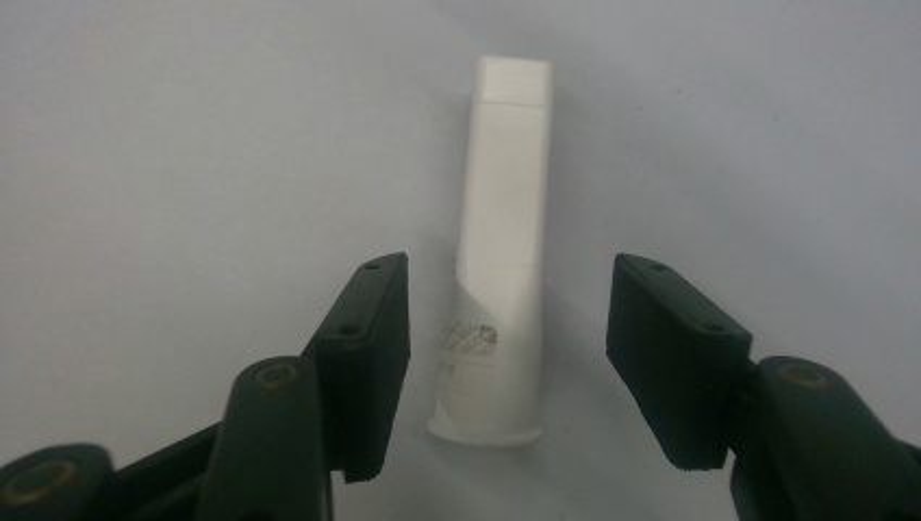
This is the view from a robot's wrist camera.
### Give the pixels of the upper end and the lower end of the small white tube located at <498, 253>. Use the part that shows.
<511, 58> and <484, 444>

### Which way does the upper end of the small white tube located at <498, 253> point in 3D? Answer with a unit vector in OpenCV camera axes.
(0.08, -0.99, 0.13)

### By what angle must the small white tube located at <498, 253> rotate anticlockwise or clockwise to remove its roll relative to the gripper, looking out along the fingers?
Turn it 5 degrees anticlockwise

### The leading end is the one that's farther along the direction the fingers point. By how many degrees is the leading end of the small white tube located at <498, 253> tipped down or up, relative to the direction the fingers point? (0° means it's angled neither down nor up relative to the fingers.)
65 degrees up

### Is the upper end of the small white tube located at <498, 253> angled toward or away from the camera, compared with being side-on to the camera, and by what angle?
10 degrees away

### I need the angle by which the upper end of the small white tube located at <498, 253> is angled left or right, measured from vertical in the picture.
4 degrees right

